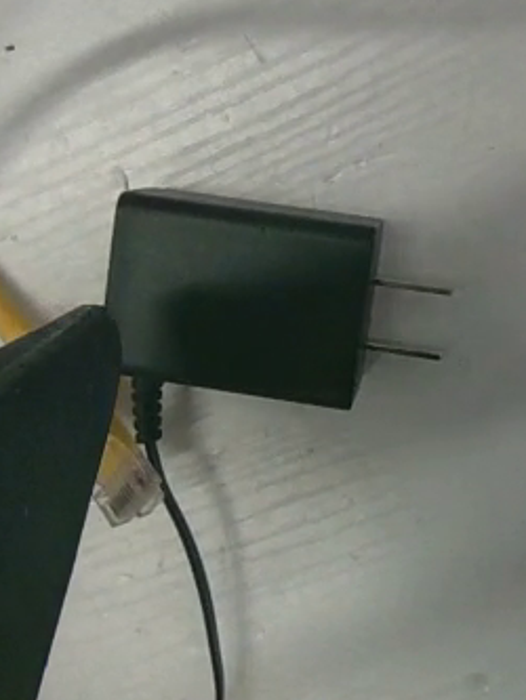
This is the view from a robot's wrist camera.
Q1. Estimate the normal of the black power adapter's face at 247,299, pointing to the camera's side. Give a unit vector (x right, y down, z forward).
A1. [-0.17, 0.24, -0.95]

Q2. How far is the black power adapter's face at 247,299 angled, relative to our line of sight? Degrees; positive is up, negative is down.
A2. -11

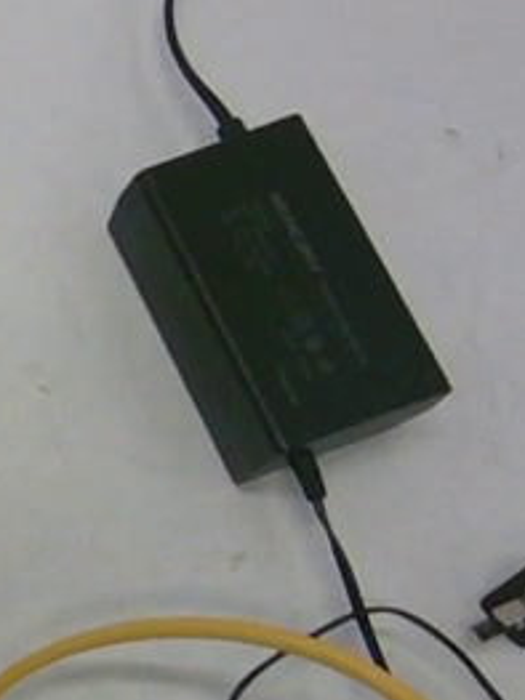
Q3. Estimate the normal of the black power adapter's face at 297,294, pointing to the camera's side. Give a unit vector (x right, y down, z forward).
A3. [0.36, -0.37, -0.86]

